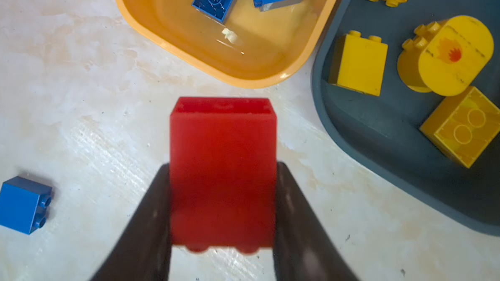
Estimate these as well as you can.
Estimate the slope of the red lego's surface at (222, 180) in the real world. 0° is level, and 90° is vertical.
10°.
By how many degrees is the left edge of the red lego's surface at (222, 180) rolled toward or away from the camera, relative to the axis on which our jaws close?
2° away.
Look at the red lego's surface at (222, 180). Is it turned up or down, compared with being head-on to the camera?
Down.
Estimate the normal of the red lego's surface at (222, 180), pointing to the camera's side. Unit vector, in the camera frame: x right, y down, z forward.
[0.08, 0.36, -0.93]
